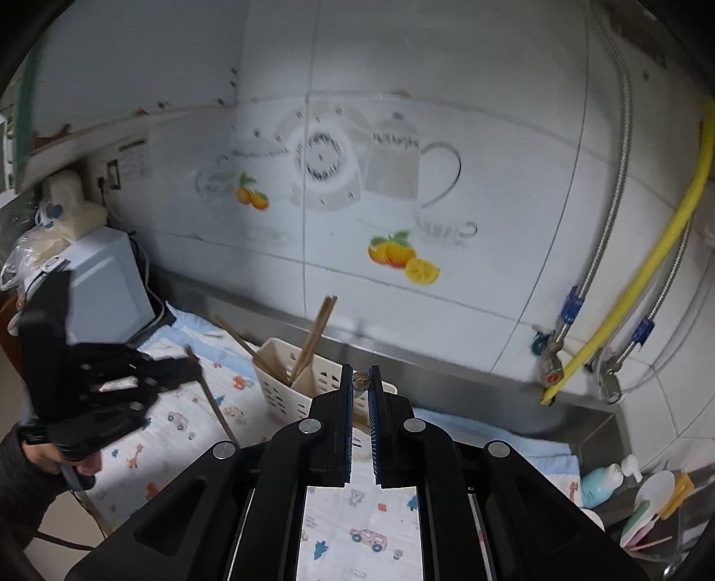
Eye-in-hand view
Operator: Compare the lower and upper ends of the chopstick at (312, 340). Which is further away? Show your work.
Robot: Ends: upper (333, 295); lower (292, 386)
Axis, lower to upper (right, down, forward): x=0.43, y=-0.84, z=-0.33
Result: Lower.
